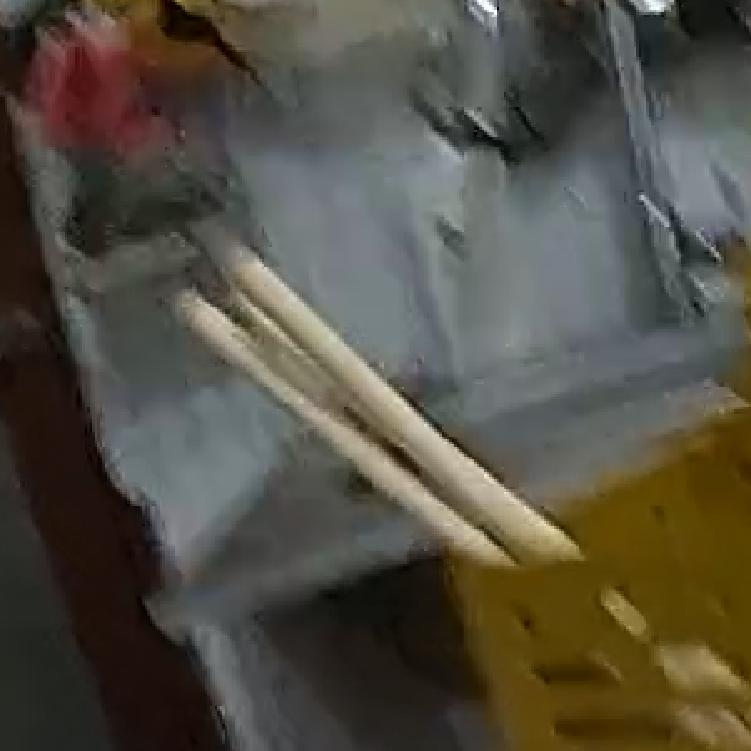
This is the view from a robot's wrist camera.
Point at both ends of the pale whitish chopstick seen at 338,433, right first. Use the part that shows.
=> 498,571 and 181,295
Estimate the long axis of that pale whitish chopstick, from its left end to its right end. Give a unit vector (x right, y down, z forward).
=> (0.75, 0.66, -0.03)
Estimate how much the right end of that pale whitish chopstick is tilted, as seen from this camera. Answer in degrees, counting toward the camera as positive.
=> 1
